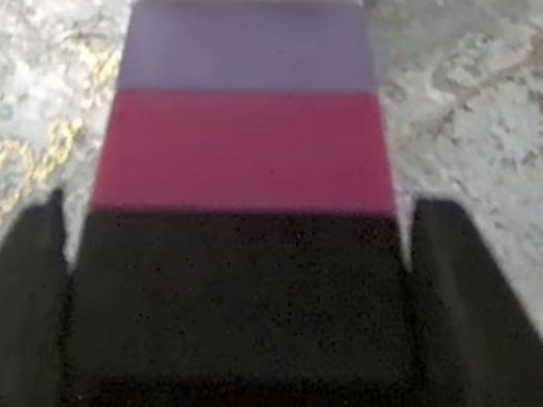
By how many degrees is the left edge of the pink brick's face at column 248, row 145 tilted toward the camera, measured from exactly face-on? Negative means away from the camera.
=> 3
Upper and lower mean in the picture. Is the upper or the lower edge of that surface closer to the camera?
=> The lower edge.
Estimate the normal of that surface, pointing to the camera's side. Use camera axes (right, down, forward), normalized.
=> x=0.04, y=-0.76, z=-0.65
